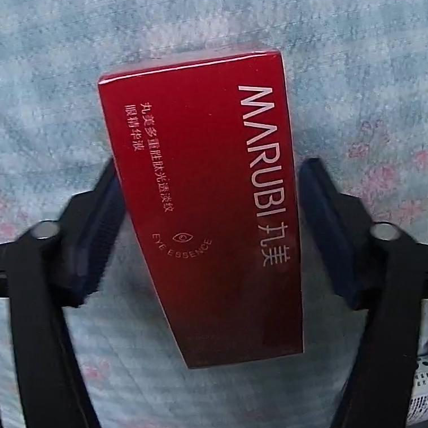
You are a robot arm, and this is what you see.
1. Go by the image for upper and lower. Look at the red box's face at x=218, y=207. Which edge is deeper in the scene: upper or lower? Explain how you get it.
Normal (right, down, forward): [0.08, 0.58, -0.81]
Result: lower
